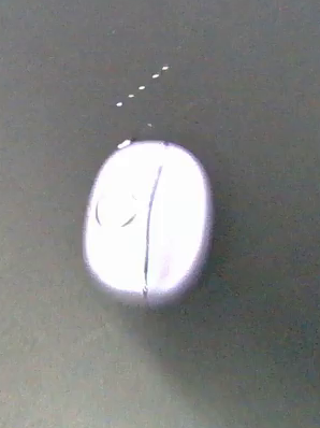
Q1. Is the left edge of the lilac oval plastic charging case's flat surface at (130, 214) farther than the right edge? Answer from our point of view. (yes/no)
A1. yes

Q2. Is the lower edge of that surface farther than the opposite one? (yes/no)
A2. no

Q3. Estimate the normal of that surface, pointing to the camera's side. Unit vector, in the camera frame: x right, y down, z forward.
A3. x=-0.27, y=-0.19, z=-0.94

